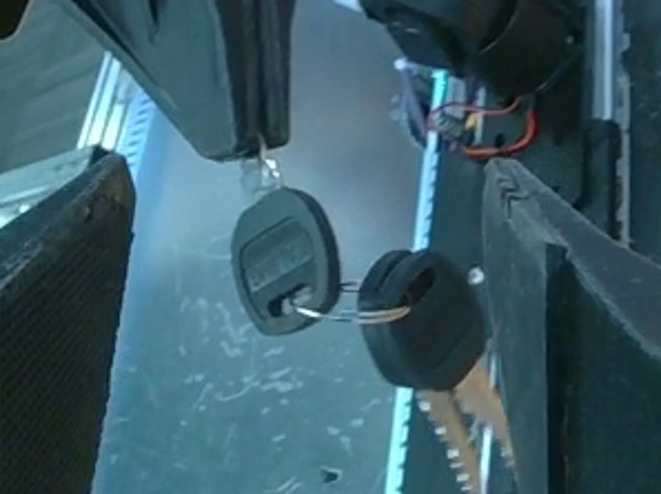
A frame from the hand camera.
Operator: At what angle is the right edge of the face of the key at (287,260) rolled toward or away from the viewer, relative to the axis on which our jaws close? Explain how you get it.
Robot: Normal (right, down, forward): x=-0.70, y=0.03, z=-0.71
Line between the fingertips: x=1.00, y=0.00, z=-0.02
Result: toward by 43°
